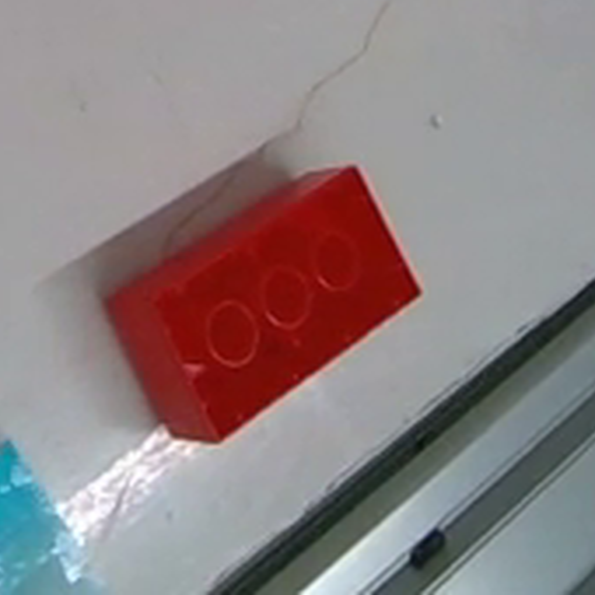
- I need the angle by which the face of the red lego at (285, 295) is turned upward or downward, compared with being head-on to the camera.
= 4° up
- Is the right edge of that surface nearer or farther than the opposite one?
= farther
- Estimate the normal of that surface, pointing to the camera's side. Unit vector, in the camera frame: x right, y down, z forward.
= x=0.53, y=-0.06, z=-0.84
